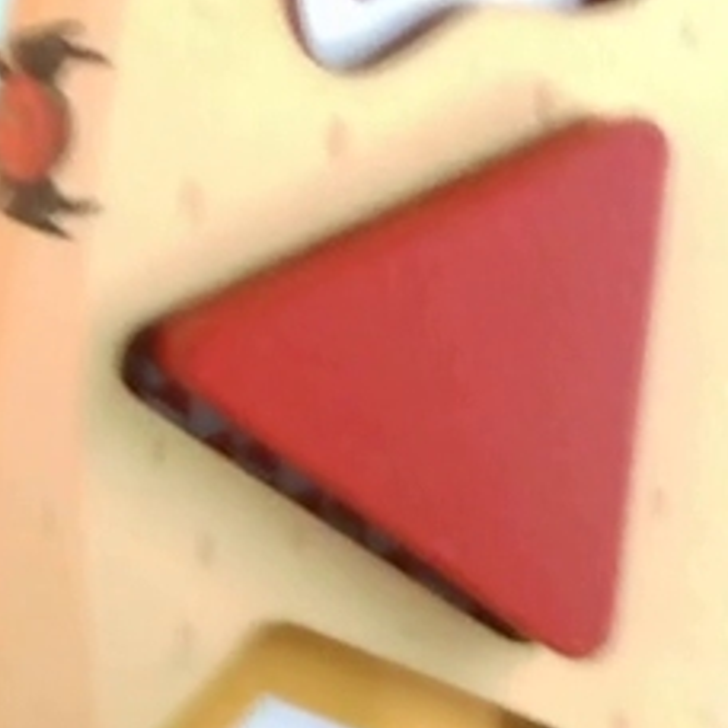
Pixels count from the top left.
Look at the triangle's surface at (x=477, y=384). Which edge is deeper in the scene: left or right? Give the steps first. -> Normal (right, down, forward): (0.26, 0.05, -0.97)
Result: Right.
